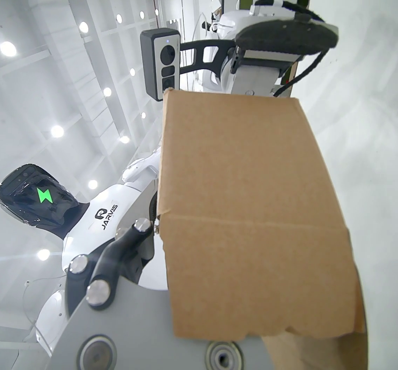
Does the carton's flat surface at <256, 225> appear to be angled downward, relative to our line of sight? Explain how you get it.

Normal (right, down, forward): (0.17, -0.43, -0.89)
Result: no

